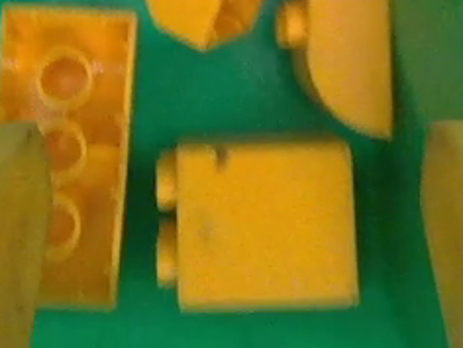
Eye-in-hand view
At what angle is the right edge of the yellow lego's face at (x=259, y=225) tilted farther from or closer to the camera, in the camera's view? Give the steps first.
Normal (right, down, forward): x=0.04, y=0.18, z=-0.98
Result: 4 degrees farther
